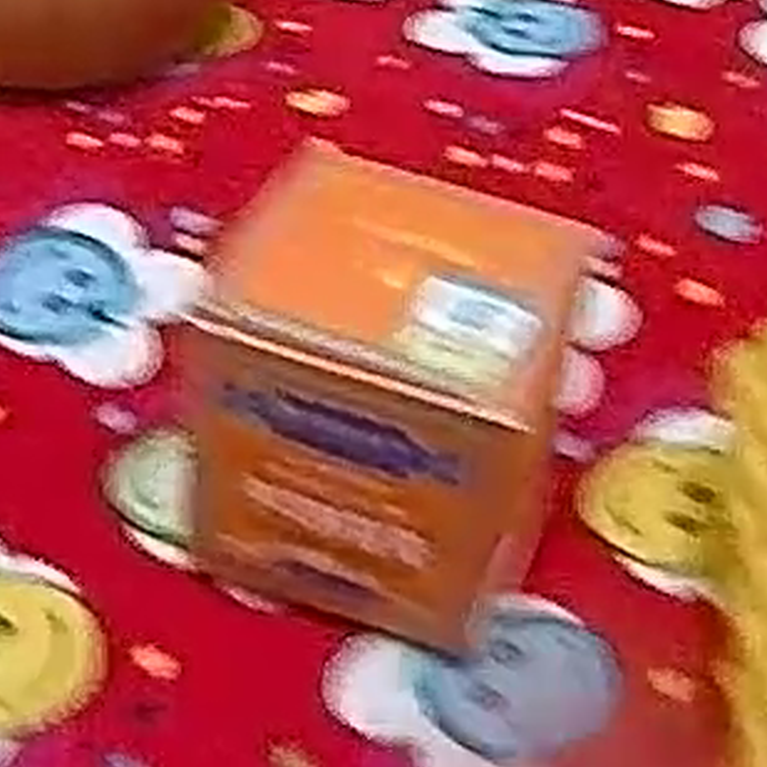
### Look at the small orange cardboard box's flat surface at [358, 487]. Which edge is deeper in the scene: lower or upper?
lower

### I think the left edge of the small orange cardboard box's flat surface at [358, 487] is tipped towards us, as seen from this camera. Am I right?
nope

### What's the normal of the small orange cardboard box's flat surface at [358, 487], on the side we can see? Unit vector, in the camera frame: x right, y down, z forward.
x=-0.34, y=0.61, z=-0.71

